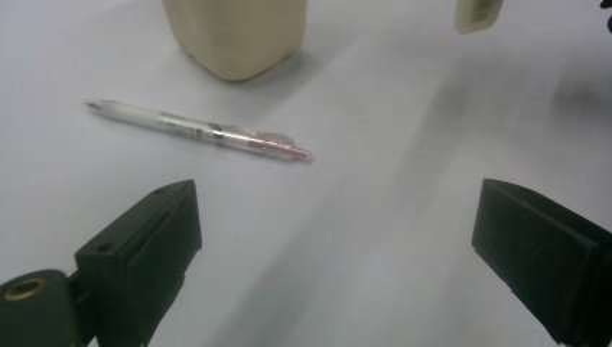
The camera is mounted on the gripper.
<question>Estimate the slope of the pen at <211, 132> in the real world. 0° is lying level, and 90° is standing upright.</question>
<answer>0°</answer>
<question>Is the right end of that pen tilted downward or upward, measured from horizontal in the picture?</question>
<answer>down</answer>
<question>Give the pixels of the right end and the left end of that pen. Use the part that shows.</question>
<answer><313, 154> and <85, 105></answer>
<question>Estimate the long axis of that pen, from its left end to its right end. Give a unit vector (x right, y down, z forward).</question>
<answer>[0.98, 0.21, -0.05]</answer>
